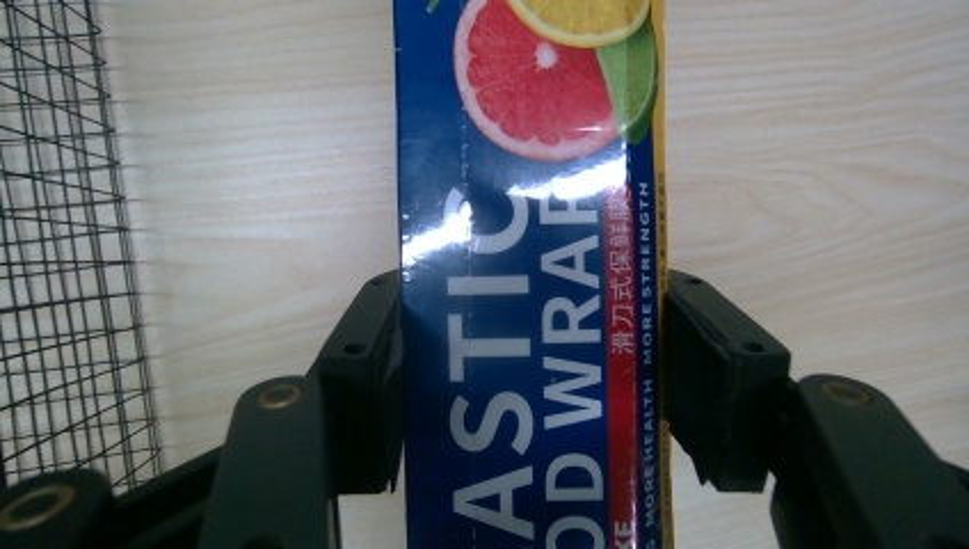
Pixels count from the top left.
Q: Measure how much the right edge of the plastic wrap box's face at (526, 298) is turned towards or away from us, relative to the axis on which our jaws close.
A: 1° towards.
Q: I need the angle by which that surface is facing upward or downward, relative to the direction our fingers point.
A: 19° up.
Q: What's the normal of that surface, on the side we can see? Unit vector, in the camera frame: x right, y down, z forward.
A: (-0.02, -0.02, -1.00)
